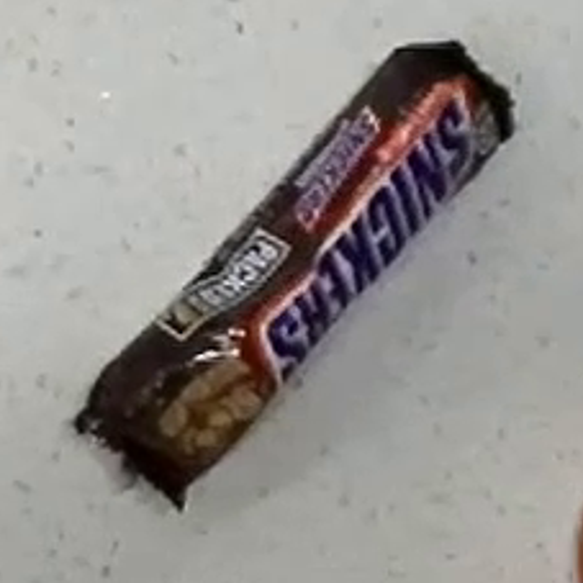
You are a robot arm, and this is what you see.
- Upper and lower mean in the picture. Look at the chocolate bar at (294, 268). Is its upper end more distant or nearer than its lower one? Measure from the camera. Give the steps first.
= Ends: upper (480, 62); lower (118, 464)
Axis, lower to upper (right, down, forward): x=0.63, y=-0.73, z=0.26
Result: More distant
